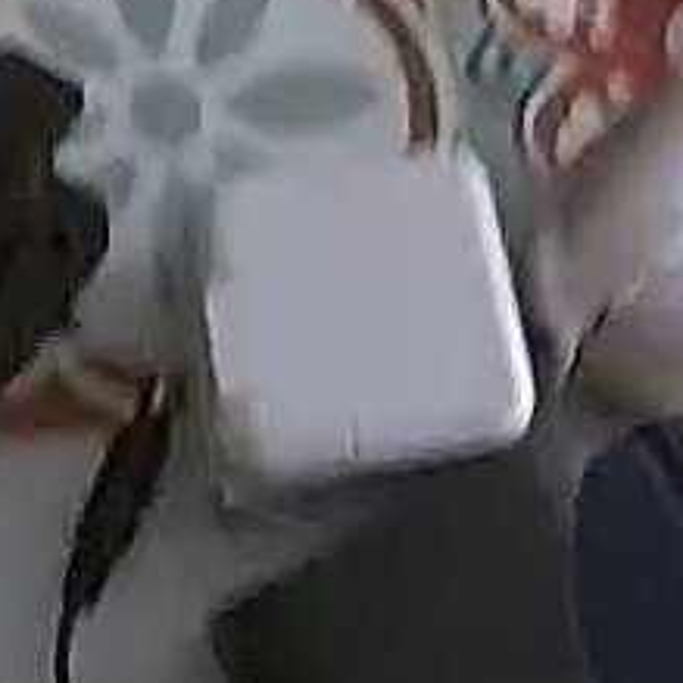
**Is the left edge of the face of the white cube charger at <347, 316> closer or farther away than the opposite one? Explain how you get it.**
Normal (right, down, forward): x=0.20, y=-0.31, z=-0.93
Result: Closer.

